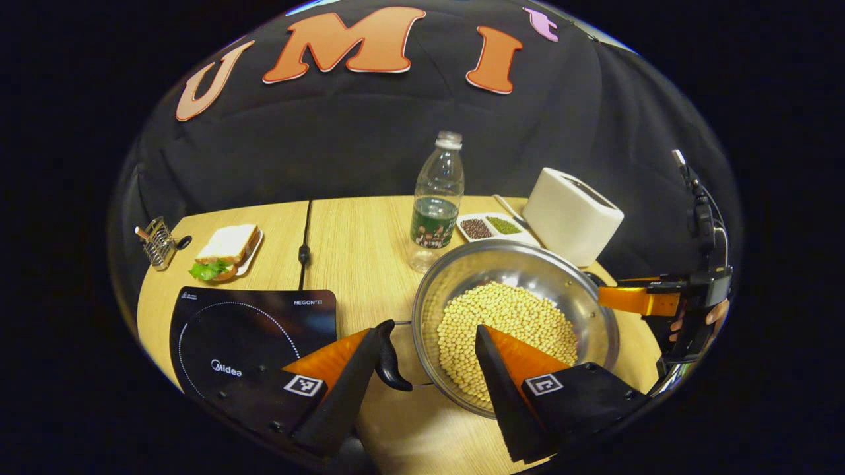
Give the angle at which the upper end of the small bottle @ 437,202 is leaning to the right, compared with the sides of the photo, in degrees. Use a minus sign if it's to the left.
12
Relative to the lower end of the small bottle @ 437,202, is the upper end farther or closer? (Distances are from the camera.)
closer
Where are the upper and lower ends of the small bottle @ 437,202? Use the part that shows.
451,131 and 422,272
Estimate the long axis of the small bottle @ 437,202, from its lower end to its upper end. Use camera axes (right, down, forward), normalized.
x=0.14, y=-0.86, z=-0.49
